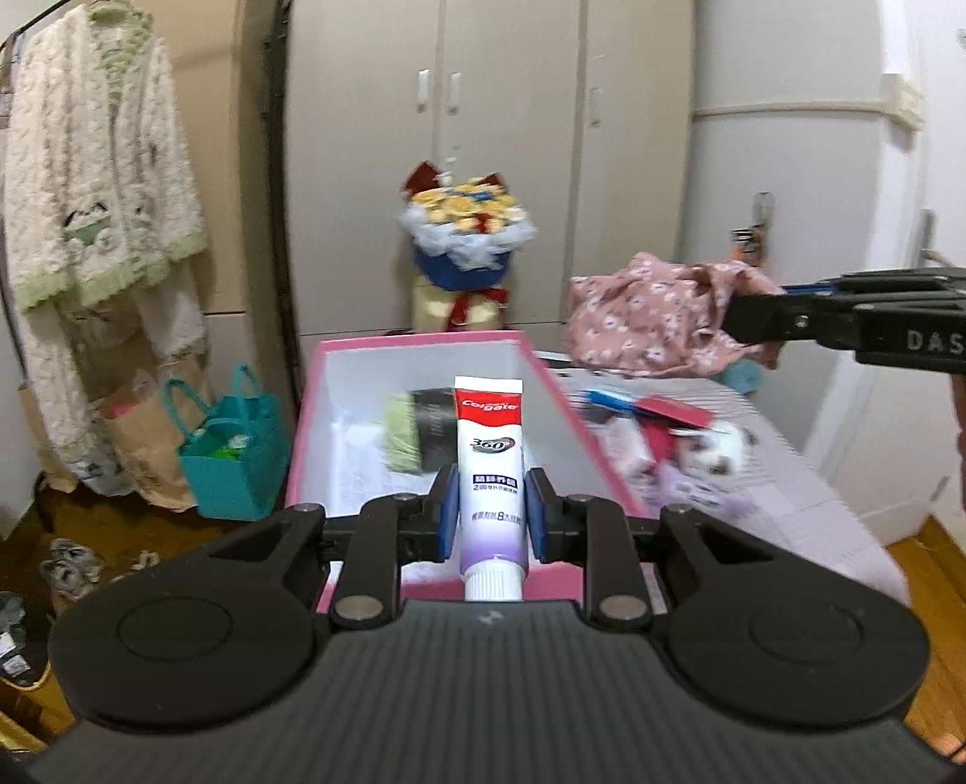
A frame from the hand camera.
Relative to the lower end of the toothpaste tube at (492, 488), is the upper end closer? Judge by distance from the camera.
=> no
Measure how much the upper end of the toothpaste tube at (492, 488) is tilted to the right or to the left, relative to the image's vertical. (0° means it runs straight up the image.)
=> 3° to the left
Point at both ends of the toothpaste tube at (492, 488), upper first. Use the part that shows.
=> (486, 374) and (498, 602)
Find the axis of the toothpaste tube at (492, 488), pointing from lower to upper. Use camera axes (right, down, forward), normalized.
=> (-0.03, -0.66, 0.75)
